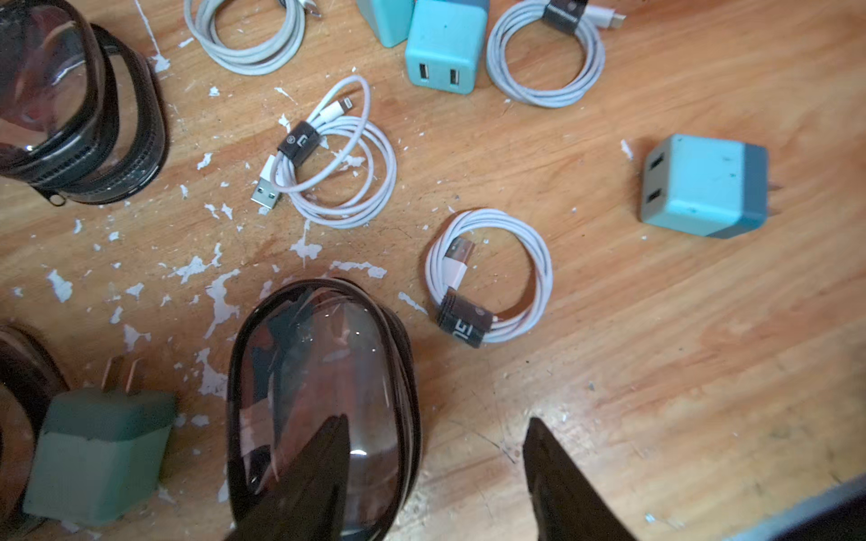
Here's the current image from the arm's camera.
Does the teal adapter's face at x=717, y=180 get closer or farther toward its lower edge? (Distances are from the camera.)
Closer.
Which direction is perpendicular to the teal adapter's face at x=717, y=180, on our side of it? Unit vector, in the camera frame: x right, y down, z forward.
[-0.18, -0.15, -0.97]
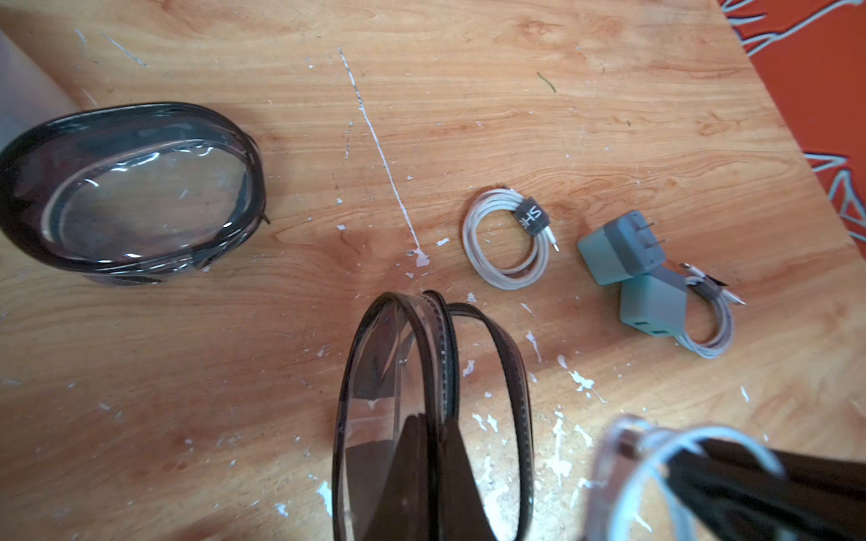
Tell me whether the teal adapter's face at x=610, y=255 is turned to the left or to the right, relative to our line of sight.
Left.
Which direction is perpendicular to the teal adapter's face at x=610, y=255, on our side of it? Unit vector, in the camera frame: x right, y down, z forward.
[-0.87, 0.33, -0.37]
